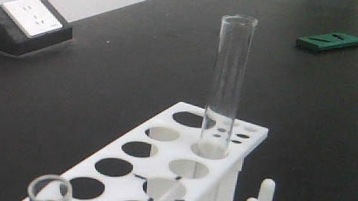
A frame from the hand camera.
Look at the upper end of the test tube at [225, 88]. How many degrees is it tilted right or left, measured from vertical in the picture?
12° right.
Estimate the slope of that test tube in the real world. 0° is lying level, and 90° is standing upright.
88°.
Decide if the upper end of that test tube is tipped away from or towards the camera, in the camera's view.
Towards.
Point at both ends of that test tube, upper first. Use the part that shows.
[240, 15] and [211, 158]
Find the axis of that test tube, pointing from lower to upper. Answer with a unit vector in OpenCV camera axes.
x=0.12, y=-0.89, z=-0.44
